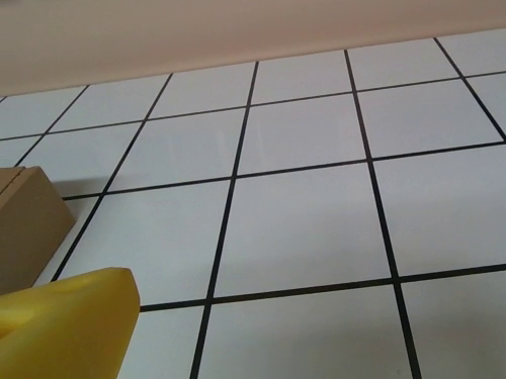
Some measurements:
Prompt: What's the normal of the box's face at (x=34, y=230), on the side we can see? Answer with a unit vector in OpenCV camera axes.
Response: [0.96, -0.05, -0.28]

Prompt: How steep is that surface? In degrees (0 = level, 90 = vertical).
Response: 89°

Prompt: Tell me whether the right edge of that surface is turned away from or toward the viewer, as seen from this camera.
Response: Away

